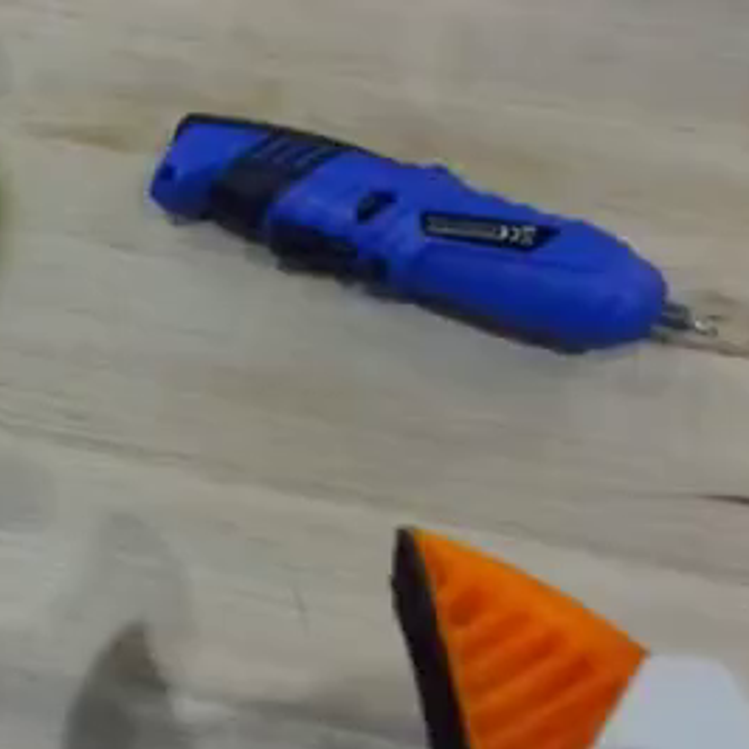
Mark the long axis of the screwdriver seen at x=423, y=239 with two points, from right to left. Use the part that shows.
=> x=709, y=341 and x=163, y=147
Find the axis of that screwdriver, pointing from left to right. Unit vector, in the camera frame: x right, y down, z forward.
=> (0.93, 0.38, 0.00)
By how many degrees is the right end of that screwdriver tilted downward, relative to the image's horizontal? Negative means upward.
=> 20
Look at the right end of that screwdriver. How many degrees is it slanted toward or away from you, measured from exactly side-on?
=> toward by 1°
